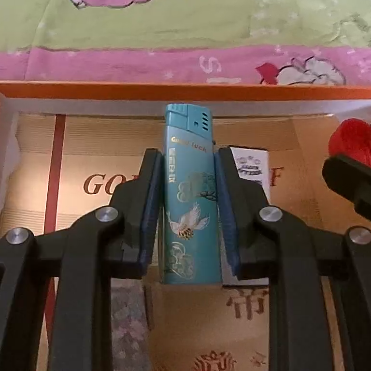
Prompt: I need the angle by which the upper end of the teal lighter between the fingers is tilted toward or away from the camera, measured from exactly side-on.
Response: away from the camera by 16 degrees

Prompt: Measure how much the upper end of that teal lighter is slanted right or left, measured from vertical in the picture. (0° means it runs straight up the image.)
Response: left by 1 degree

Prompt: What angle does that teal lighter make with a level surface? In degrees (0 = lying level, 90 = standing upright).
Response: 1 degree

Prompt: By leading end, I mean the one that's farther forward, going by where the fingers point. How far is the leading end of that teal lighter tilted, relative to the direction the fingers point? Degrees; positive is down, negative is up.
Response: -38

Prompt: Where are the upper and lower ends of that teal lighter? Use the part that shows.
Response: (x=189, y=103) and (x=191, y=283)

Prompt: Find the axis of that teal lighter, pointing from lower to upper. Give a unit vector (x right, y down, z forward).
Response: [0.00, -0.96, 0.28]

